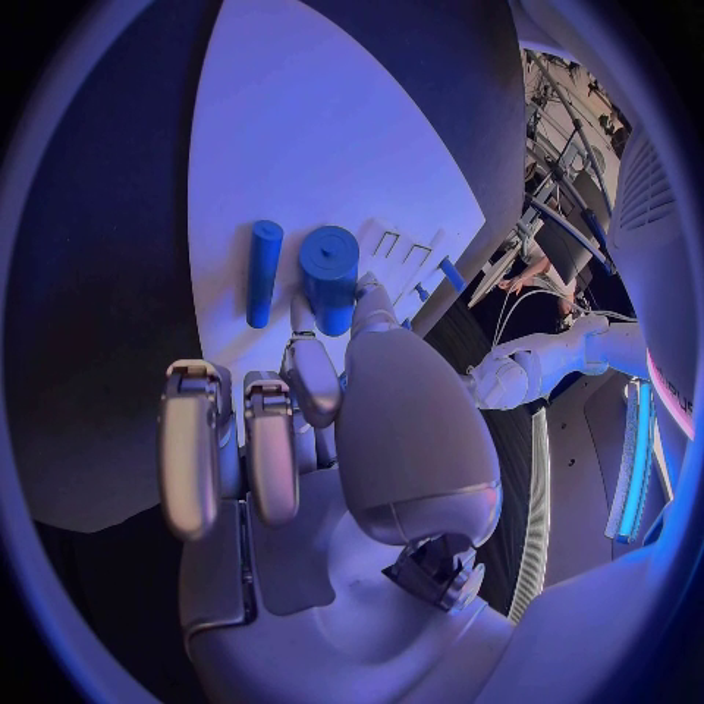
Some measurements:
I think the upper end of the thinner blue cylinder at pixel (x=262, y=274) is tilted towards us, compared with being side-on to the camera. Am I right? yep
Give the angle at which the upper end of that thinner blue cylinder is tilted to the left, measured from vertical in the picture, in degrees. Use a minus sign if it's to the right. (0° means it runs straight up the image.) -8
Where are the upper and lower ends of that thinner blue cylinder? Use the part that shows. (x=271, y=221) and (x=255, y=328)
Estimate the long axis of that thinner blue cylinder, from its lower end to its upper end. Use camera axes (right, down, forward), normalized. (0.44, -0.56, -0.70)
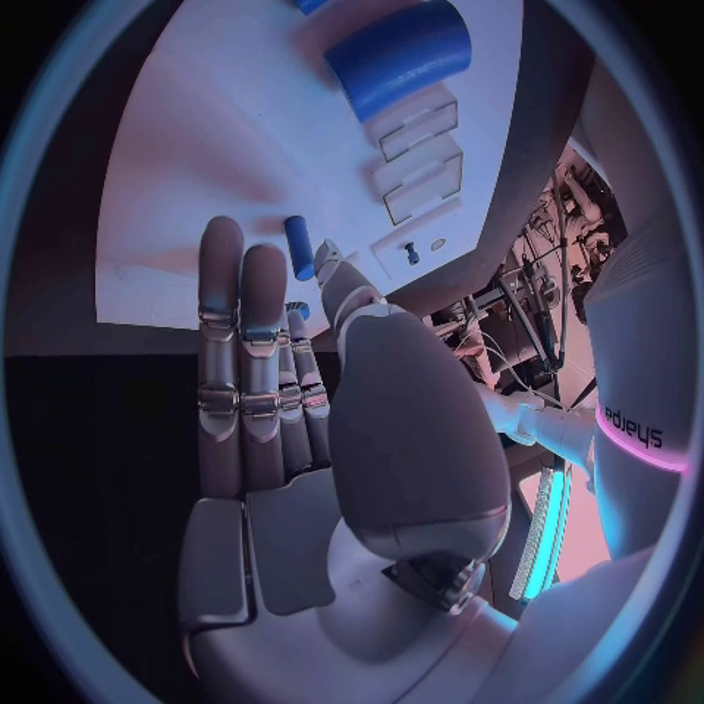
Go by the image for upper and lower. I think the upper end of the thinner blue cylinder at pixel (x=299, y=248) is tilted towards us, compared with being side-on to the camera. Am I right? nope
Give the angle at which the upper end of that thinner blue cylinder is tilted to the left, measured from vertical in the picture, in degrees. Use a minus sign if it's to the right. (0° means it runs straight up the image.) 11
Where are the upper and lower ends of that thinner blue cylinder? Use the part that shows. (x=293, y=215) and (x=306, y=280)
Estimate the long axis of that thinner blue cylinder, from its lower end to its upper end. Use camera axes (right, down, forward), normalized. (-0.29, -0.92, 0.25)
